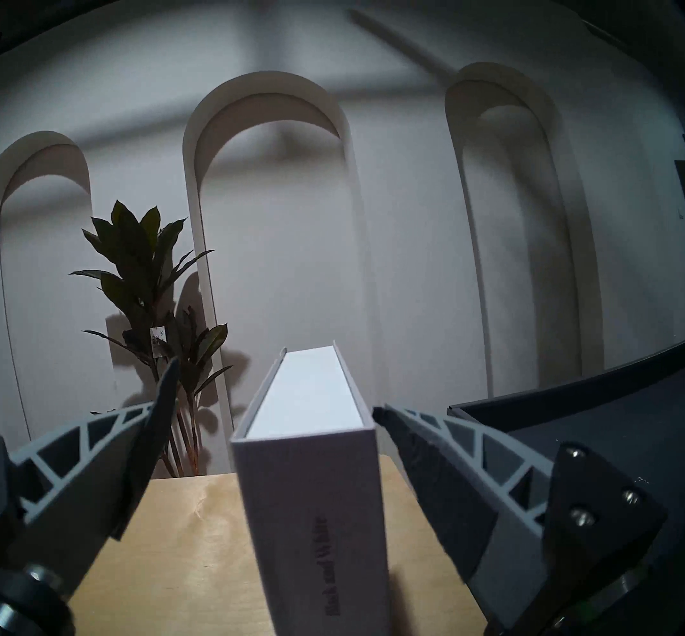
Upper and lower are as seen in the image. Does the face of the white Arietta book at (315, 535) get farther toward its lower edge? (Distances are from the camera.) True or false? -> True.
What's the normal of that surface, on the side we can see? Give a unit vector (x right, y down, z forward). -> (0.11, 0.07, -0.99)
